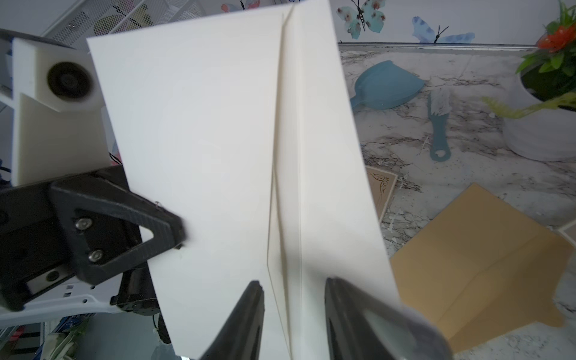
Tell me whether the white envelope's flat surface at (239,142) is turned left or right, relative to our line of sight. left
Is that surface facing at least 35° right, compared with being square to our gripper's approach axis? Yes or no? no
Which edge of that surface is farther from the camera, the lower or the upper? lower
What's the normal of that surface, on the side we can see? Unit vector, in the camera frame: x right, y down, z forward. x=-0.31, y=0.33, z=-0.89
